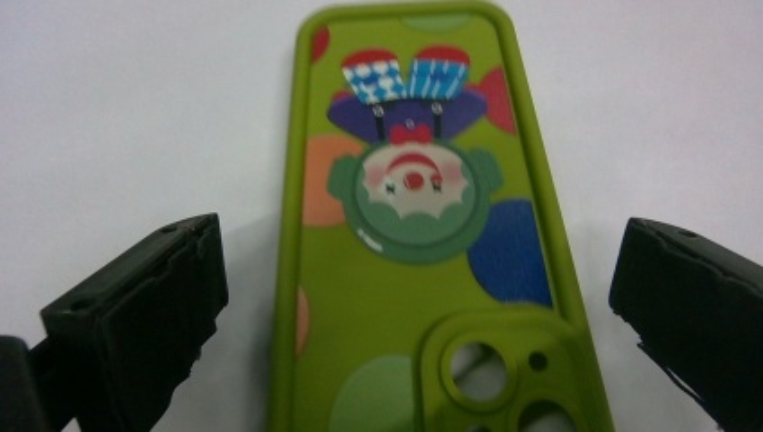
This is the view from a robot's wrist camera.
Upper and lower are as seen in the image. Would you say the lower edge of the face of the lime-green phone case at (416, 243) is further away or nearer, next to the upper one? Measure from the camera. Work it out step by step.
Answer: Normal (right, down, forward): (-0.04, -0.42, -0.91)
Result: Nearer
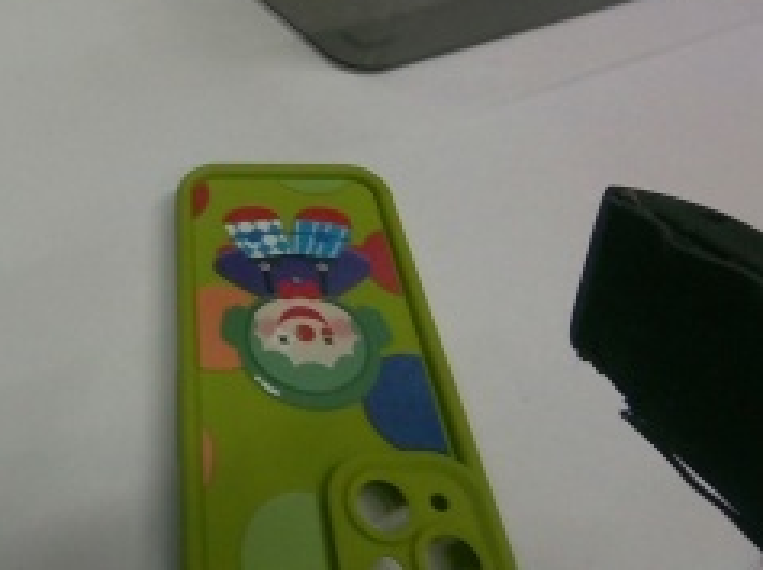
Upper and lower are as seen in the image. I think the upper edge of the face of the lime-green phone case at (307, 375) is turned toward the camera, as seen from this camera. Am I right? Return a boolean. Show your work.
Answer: Normal (right, down, forward): (0.22, -0.64, -0.74)
Result: False
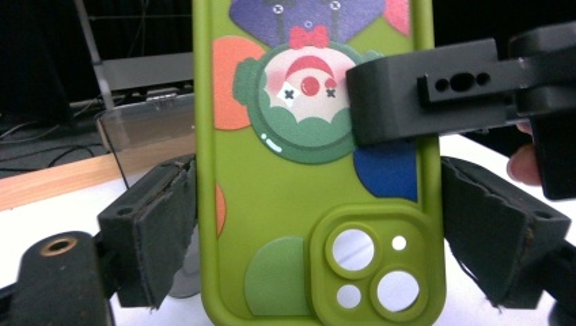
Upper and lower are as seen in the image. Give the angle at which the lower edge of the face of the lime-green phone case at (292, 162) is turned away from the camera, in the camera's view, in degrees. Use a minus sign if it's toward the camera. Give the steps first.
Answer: Normal (right, down, forward): (-0.01, -0.11, -0.99)
Result: -6
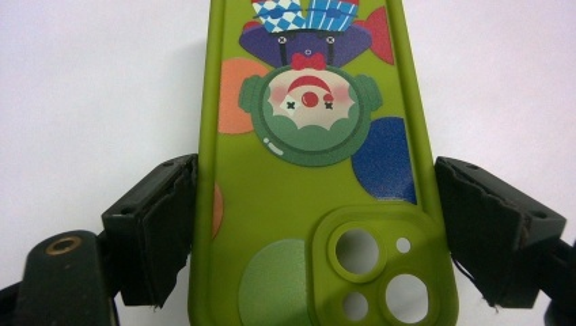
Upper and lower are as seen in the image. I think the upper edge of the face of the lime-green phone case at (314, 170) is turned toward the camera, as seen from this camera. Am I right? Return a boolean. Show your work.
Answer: Normal (right, down, forward): (0.02, -0.33, -0.94)
Result: False
